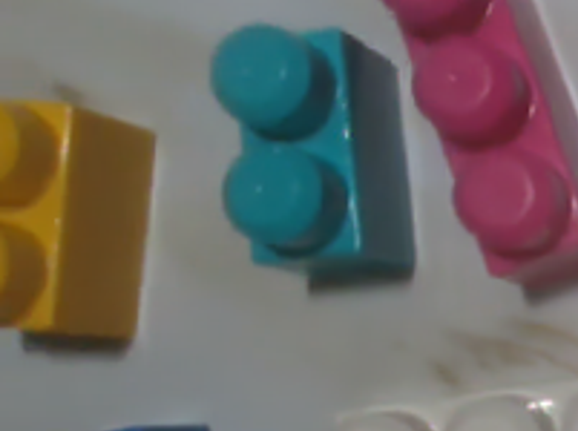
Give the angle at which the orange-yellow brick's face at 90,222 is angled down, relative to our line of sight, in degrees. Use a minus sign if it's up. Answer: 1
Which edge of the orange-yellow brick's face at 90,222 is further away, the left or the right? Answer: the right edge
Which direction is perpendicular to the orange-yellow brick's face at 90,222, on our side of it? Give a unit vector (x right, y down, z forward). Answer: (0.82, 0.01, -0.57)
